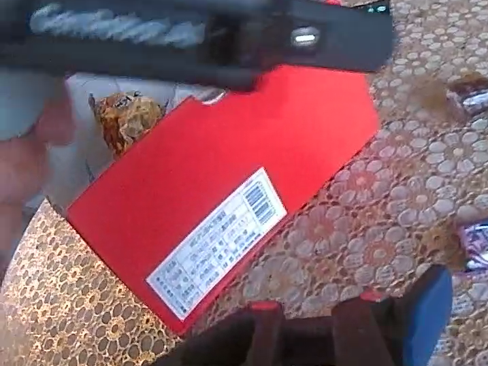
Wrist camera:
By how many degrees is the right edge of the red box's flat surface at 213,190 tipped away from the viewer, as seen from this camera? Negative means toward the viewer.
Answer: 29
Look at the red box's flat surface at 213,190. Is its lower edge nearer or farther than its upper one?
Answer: farther
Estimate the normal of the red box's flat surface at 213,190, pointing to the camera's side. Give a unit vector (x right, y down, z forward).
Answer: (0.52, 0.27, -0.81)
